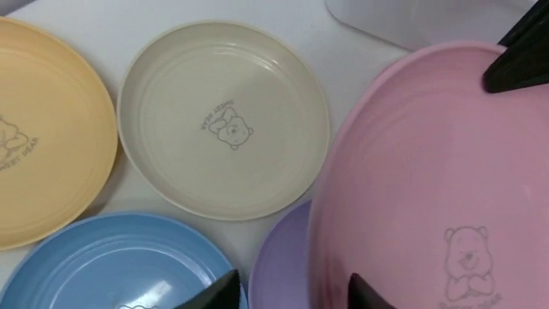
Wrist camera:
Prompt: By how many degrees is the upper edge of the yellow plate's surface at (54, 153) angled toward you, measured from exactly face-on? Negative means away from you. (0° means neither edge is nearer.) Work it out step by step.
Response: Normal (right, down, forward): x=0.15, y=-0.31, z=-0.94
Result: -18

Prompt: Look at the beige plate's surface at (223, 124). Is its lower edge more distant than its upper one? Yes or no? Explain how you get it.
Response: Normal (right, down, forward): x=0.18, y=-0.31, z=-0.93
Result: no

